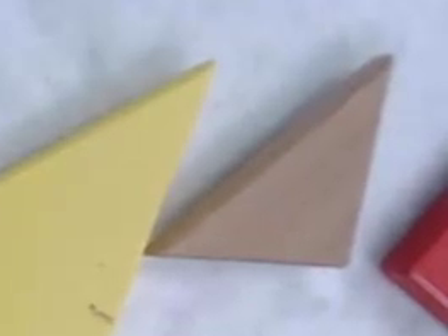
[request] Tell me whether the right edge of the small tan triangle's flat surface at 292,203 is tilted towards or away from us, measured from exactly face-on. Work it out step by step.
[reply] Normal (right, down, forward): x=0.36, y=0.01, z=-0.93
Result: away
